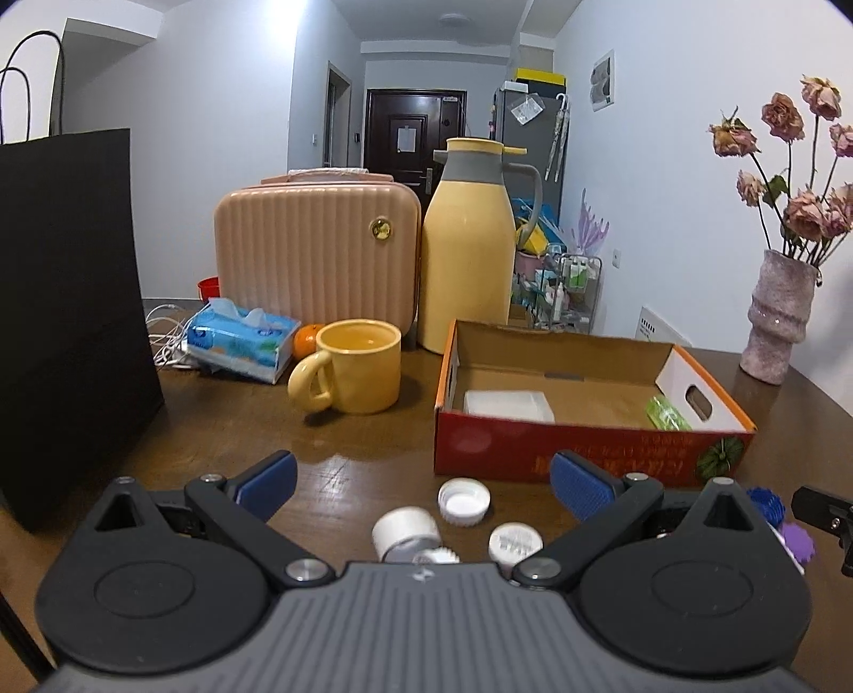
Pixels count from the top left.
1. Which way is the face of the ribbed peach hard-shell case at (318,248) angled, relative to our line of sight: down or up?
Down
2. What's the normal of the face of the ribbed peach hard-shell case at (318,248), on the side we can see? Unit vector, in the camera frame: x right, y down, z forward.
[-0.01, 0.39, -0.92]
